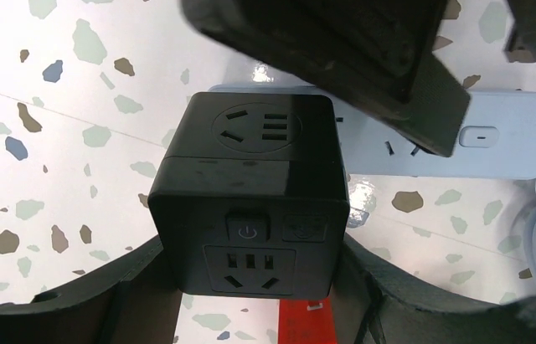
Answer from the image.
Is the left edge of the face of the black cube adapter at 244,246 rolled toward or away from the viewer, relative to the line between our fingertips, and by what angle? 3° away
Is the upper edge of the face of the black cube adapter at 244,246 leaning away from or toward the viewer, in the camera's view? Toward
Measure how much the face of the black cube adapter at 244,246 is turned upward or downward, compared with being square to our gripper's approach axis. 6° up
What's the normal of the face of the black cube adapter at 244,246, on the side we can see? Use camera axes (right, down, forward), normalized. x=-0.06, y=0.67, z=-0.74
